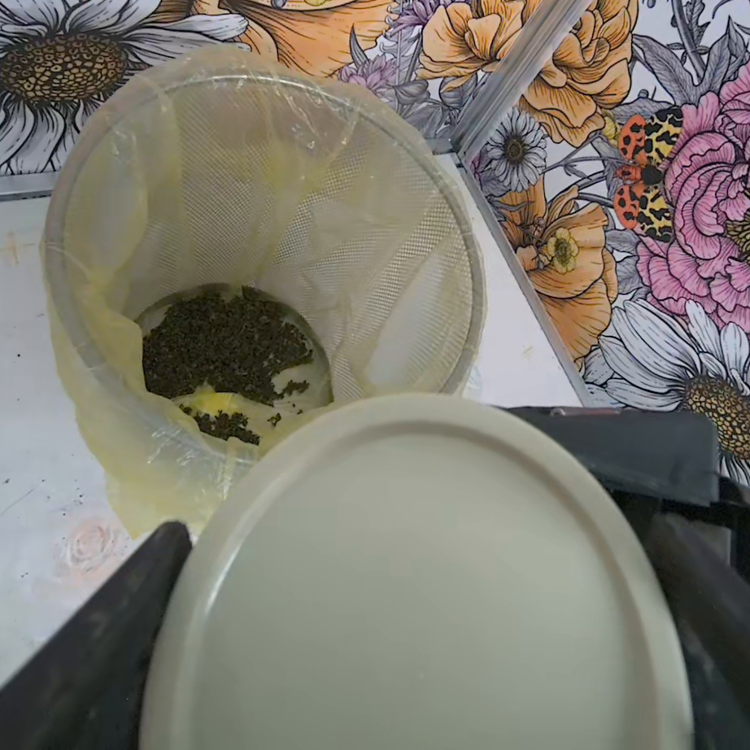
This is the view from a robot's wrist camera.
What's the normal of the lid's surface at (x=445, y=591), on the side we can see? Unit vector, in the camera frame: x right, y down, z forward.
x=-0.01, y=-0.28, z=-0.96
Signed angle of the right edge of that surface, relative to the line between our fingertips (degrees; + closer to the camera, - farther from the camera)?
-4
